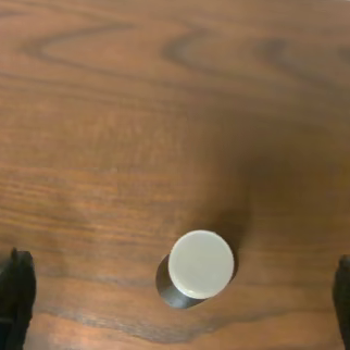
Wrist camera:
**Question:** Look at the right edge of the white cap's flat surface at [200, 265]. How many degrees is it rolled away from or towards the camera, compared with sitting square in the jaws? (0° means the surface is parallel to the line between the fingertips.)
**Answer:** away by 4°

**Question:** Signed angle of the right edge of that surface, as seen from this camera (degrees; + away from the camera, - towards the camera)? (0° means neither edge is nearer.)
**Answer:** 6

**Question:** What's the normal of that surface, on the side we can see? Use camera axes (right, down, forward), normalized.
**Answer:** (0.04, -0.31, -0.95)

